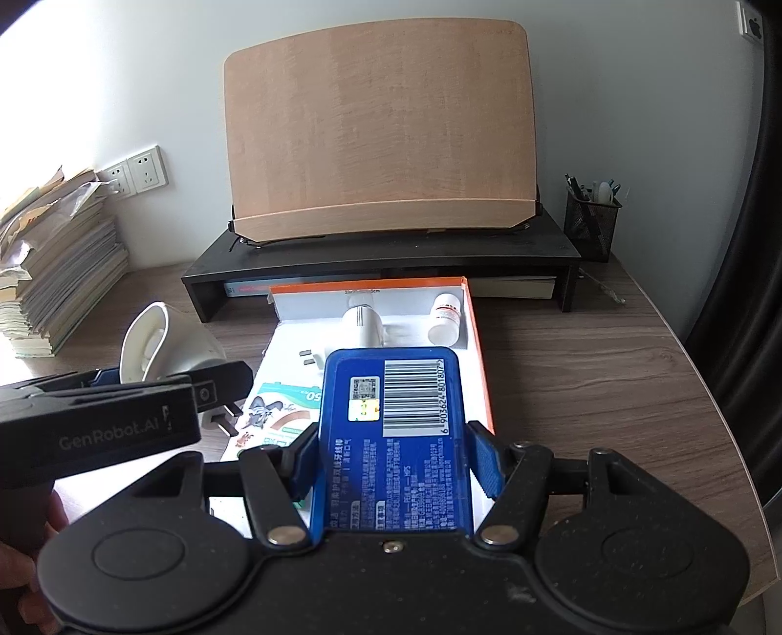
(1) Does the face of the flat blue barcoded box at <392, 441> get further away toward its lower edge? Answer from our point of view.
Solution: nope
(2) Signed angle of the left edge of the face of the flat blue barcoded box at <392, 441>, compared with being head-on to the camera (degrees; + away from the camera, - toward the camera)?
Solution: 3
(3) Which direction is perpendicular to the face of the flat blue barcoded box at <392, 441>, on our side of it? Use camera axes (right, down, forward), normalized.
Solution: x=-0.05, y=-0.66, z=-0.75
